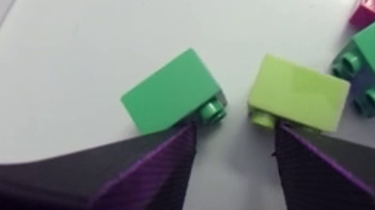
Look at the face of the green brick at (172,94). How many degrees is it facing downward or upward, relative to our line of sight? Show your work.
Normal (right, down, forward): [-0.17, -0.07, -0.98]
Result: 6 degrees upward
